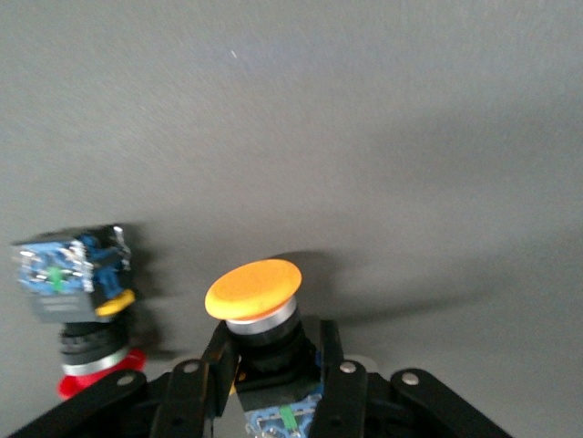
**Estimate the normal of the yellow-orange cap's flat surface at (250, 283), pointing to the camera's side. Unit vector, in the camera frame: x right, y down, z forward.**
x=-0.15, y=-0.92, z=-0.37

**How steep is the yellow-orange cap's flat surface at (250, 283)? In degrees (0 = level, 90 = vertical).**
83°

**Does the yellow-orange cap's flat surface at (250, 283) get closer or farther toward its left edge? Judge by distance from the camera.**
farther

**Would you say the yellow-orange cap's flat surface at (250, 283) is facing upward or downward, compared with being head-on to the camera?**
up

